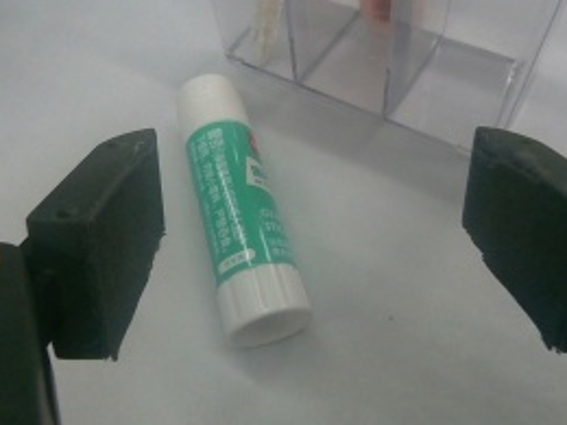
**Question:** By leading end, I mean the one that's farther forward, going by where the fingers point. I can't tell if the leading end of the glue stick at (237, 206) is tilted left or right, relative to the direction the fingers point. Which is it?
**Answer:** Left

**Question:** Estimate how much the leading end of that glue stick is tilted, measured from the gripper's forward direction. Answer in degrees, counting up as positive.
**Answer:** 35

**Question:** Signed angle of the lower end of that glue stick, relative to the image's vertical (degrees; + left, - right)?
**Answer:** -15

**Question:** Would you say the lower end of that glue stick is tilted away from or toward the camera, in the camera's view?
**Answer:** Toward the camera

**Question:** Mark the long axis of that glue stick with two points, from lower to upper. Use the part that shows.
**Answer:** (272, 341) and (203, 75)

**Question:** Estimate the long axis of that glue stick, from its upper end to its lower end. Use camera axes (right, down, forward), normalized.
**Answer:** [0.27, 0.83, -0.49]

